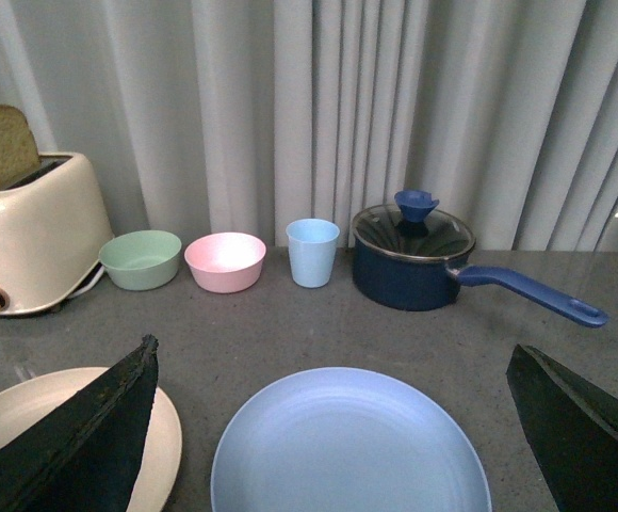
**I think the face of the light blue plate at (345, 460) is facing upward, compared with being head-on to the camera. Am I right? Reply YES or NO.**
YES

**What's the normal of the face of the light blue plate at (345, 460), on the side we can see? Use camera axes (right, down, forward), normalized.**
(0.04, -0.85, -0.52)

